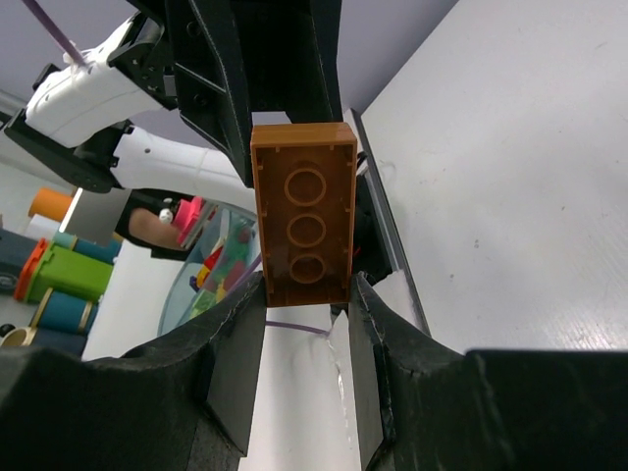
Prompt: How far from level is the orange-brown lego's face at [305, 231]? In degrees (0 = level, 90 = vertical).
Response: 79°

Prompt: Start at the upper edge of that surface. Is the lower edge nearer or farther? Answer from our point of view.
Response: farther

